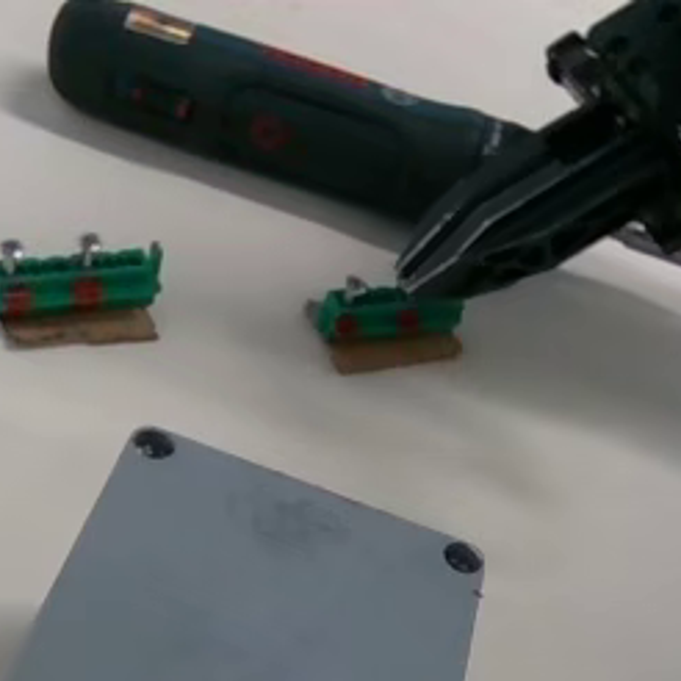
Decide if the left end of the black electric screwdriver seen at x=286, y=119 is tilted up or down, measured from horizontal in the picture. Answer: up
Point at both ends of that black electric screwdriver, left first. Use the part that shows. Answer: x=48, y=54 and x=511, y=183
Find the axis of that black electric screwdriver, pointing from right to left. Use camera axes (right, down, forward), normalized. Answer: [-0.97, -0.25, -0.07]
